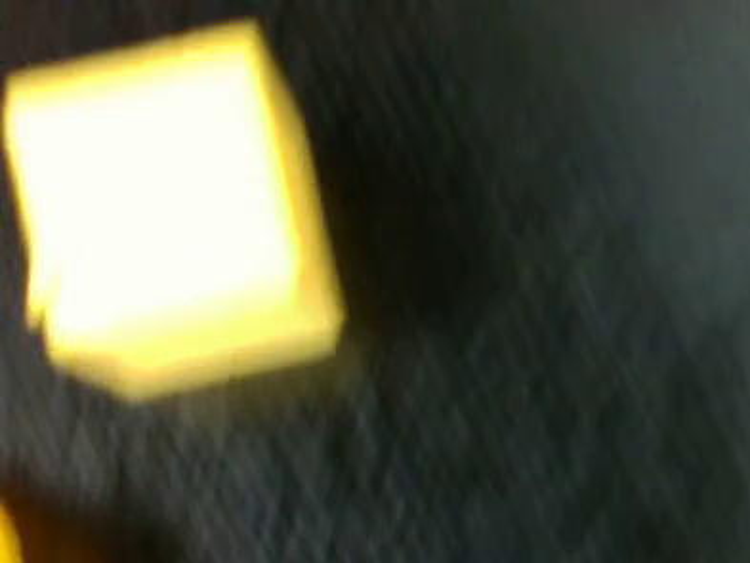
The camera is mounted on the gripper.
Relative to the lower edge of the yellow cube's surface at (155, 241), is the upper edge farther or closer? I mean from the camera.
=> farther
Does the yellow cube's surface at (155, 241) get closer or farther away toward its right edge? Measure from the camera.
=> closer
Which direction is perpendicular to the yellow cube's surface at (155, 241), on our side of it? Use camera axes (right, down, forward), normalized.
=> x=-0.11, y=-0.19, z=-0.97
